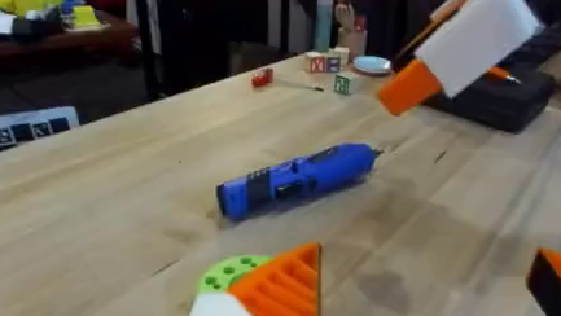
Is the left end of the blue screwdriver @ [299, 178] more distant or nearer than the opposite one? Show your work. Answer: Ends: left [218, 203]; right [380, 153]
Axis, right to left (right, down, forward): (-0.87, 0.24, -0.44)
Result: Nearer
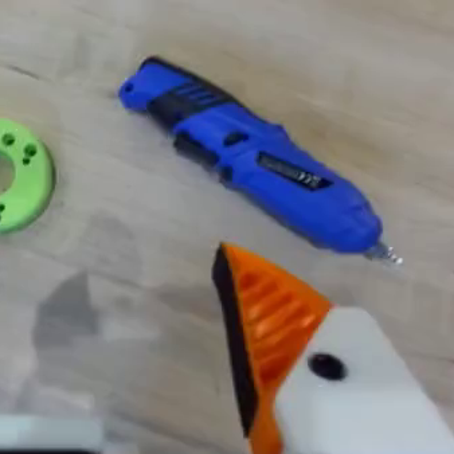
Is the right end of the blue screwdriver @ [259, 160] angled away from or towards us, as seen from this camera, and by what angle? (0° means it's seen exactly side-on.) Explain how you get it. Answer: Ends: right [400, 263]; left [132, 69]
Axis, left to right (right, down, forward): (0.78, 0.63, -0.01)
Result: Towards by 3 degrees
